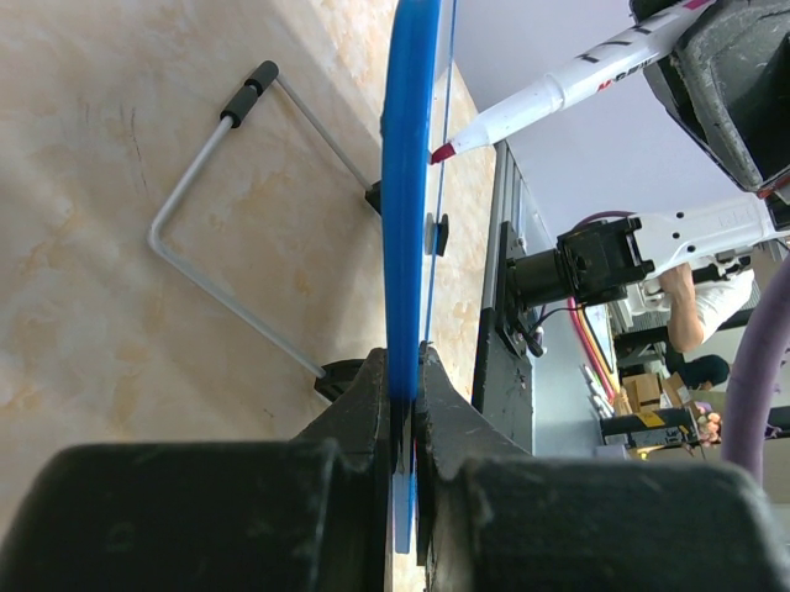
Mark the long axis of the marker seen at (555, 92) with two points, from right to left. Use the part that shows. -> (716, 4) and (429, 159)
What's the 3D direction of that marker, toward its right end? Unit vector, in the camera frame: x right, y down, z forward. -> x=0.88, y=-0.46, z=-0.10
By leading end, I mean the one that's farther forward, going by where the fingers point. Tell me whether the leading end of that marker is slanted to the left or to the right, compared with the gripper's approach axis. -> right
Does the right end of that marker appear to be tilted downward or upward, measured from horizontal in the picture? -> up
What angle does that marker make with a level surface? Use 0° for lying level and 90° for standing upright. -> 65 degrees
